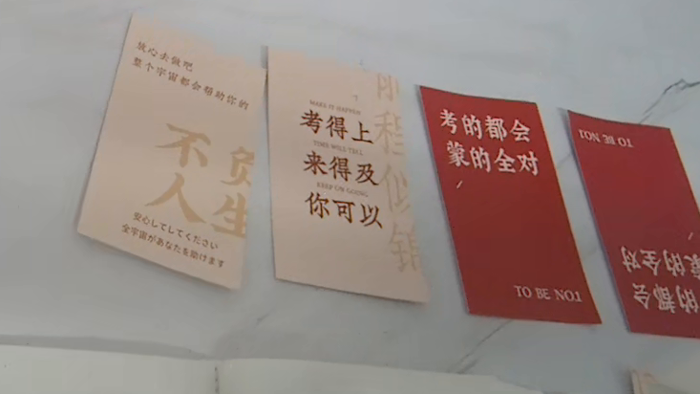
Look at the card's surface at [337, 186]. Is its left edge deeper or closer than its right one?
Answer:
Closer.
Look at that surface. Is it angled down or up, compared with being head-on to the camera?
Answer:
Up.
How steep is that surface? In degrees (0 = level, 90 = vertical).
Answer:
0 degrees.
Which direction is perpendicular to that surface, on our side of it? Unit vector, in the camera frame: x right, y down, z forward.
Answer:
x=0.56, y=-0.36, z=-0.75
